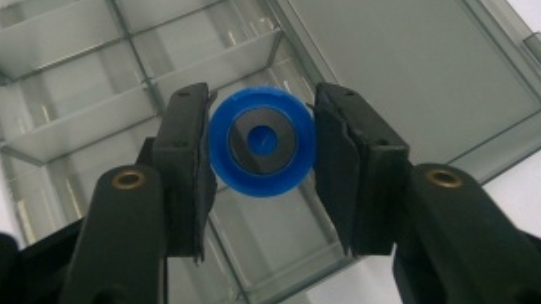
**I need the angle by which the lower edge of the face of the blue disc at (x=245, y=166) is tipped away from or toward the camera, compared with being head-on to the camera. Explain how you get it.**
Normal (right, down, forward): [0.13, 0.23, -0.96]
Result: 15 degrees away.

